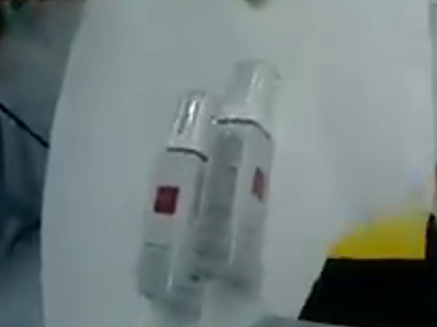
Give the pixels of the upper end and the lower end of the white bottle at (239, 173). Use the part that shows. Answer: (259, 61) and (230, 285)
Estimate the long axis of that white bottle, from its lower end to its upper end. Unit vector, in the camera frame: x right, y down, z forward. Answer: [0.20, -0.90, 0.38]
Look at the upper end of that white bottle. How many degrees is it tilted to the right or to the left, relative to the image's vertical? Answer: Right by 7°.
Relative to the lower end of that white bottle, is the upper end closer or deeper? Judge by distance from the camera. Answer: Deeper.
